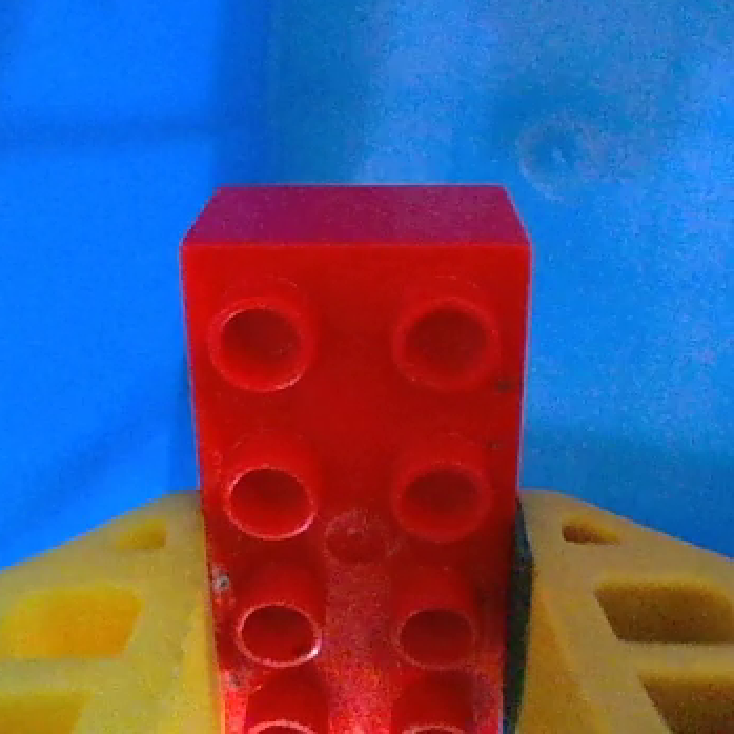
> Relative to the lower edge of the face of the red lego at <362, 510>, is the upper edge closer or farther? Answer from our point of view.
Closer.
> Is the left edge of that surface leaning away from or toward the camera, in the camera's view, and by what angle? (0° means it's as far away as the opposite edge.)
Away from the camera by 1 deg.
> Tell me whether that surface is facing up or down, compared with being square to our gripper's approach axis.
Up.
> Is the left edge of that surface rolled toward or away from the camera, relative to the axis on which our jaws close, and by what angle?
Away from the camera by 1 deg.
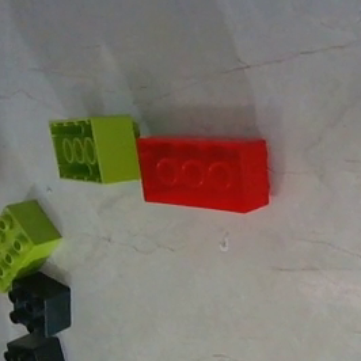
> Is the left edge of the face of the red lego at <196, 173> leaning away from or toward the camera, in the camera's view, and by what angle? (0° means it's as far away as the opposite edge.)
Away from the camera by 41 deg.
